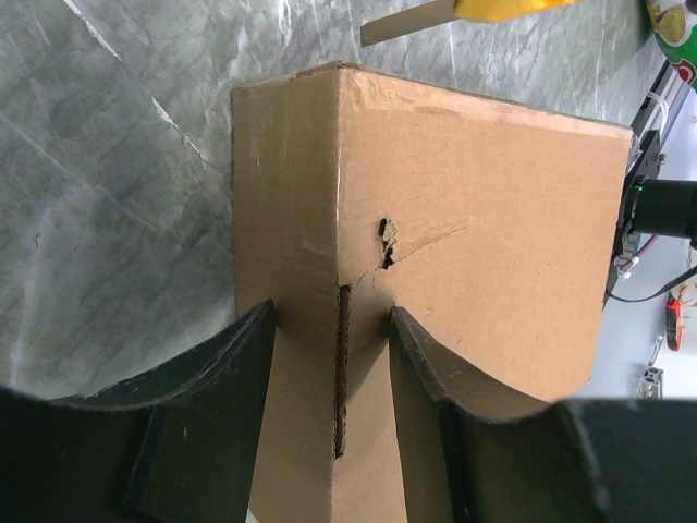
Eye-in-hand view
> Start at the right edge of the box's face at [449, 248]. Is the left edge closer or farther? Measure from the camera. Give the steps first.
Normal (right, down, forward): (0.67, 0.19, -0.72)
Result: Closer
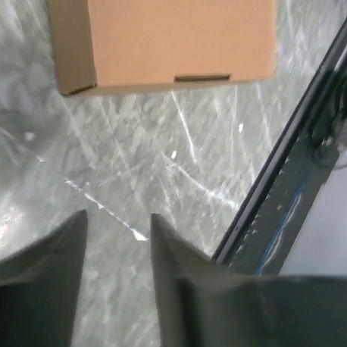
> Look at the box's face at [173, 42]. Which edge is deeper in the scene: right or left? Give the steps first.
Normal (right, down, forward): (0.64, 0.11, -0.76)
Result: Right
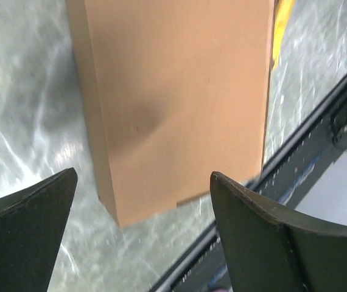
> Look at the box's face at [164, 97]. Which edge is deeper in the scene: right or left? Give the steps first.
Normal (right, down, forward): (0.53, 0.28, -0.80)
Result: Right
